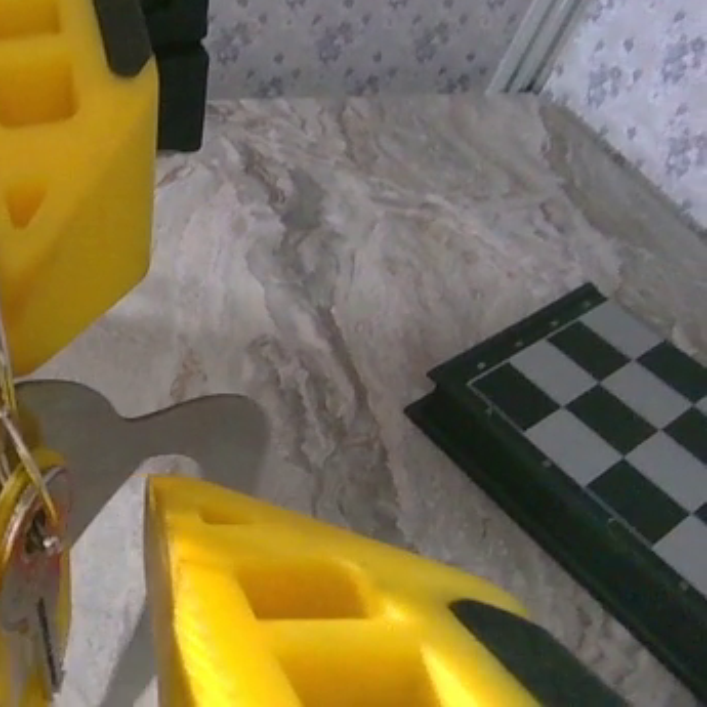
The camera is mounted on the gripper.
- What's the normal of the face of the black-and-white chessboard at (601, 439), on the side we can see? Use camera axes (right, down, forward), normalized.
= [0.33, -0.63, -0.70]
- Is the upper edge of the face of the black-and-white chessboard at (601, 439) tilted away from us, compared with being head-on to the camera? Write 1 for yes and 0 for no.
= 1
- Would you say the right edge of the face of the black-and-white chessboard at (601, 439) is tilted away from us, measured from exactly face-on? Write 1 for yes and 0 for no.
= 1
